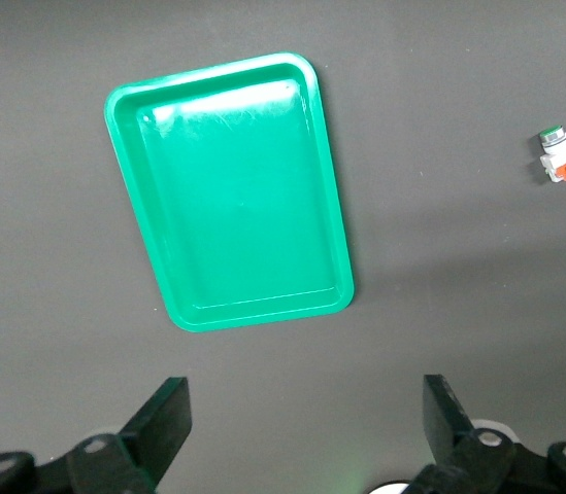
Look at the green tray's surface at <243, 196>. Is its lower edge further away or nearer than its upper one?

further away

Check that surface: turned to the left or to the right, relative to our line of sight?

left

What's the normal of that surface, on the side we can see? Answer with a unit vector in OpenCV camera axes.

[-0.17, 0.29, -0.94]

